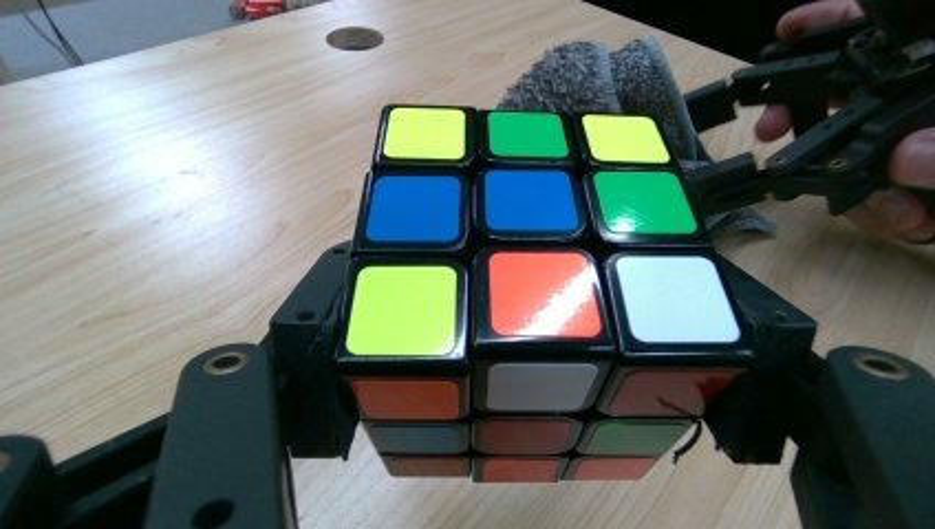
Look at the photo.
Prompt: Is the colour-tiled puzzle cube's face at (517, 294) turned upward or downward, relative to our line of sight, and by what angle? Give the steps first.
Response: Normal (right, down, forward): [0.01, -0.57, -0.82]
Result: up by 31 deg

